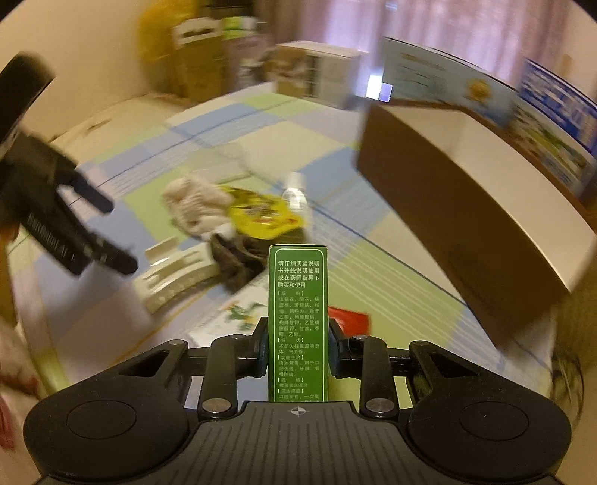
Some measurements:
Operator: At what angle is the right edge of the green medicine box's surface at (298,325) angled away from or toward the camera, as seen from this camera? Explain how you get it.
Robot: Normal (right, down, forward): [0.05, -0.29, -0.96]
Result: Away by 3°.
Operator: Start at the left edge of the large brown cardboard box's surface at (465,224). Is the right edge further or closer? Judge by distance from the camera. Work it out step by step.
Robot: Normal (right, down, forward): [-0.91, 0.27, -0.31]
Result: Closer.
